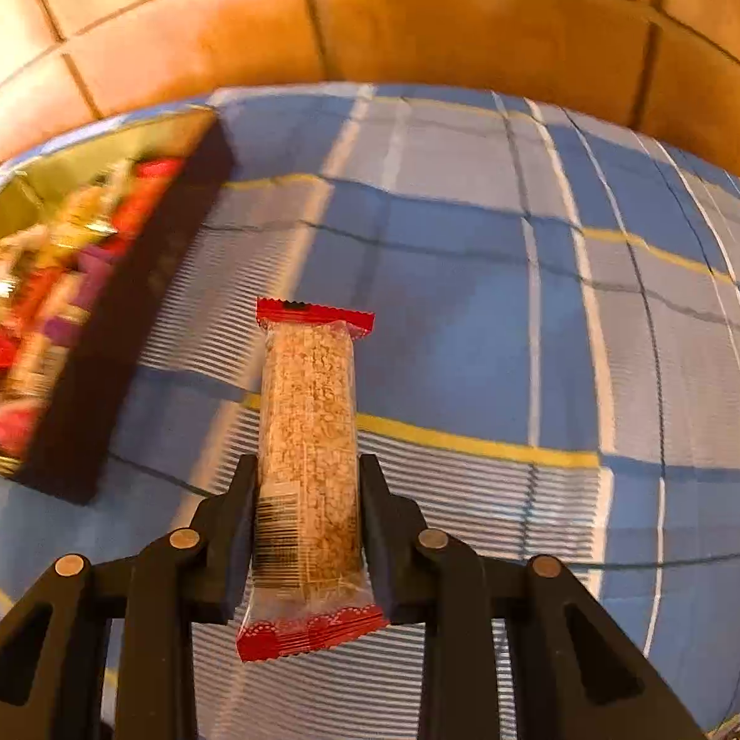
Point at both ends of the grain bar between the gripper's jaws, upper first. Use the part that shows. x=308, y=298 and x=306, y=665
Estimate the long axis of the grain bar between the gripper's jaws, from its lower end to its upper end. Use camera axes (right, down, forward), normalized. x=-0.08, y=-0.84, z=0.53
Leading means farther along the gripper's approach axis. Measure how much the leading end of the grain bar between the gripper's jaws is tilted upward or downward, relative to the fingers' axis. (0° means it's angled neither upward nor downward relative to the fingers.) 42 degrees up.
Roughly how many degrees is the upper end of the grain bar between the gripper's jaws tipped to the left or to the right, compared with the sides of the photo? 0 degrees.
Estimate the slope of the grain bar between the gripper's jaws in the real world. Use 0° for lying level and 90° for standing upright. 5 degrees.
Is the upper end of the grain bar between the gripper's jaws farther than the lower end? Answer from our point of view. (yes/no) Yes.
